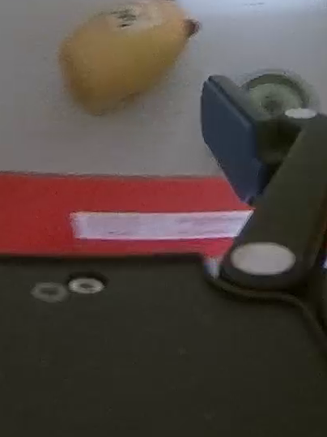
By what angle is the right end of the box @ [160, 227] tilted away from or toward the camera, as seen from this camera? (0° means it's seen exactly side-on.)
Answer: 1 degree away from the camera
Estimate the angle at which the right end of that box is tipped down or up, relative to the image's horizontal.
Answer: 1 degree up
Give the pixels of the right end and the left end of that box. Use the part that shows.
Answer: [251, 223] and [69, 227]
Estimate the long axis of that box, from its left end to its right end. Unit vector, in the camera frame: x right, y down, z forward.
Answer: (1.00, -0.01, 0.02)
